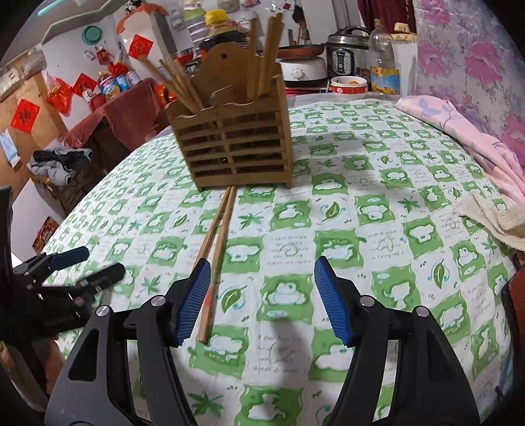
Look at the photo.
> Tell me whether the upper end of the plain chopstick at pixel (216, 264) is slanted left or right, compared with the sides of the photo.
Right.
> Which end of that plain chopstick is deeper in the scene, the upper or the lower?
Upper.
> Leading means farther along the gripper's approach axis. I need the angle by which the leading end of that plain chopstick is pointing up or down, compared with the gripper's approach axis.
29 deg up.
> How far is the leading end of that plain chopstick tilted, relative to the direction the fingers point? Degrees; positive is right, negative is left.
3
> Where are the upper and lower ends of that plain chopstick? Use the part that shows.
(234, 186) and (203, 343)
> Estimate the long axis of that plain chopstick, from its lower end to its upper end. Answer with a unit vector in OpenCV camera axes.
x=0.04, y=-0.70, z=0.71
